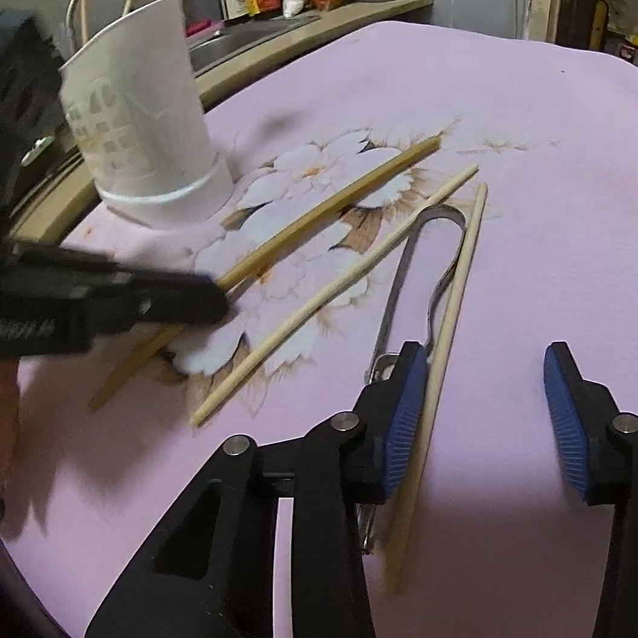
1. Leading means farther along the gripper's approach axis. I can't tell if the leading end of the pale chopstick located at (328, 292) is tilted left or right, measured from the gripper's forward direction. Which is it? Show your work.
Ends: right (478, 168); left (191, 423)
Axis, left to right (right, down, forward): [0.73, -0.66, 0.19]
Fingers: [0.39, -0.41, 0.82]
Result: right
